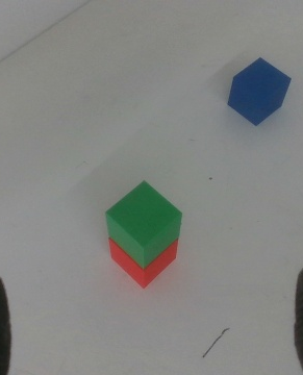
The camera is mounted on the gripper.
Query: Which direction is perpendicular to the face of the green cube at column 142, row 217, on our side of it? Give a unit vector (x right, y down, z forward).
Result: x=0.03, y=-0.37, z=-0.93
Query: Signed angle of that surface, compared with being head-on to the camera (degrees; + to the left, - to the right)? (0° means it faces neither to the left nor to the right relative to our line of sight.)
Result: -1
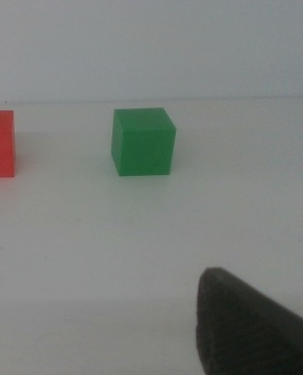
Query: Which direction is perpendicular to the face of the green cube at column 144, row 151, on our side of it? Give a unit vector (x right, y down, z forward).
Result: x=0.22, y=0.57, z=-0.80
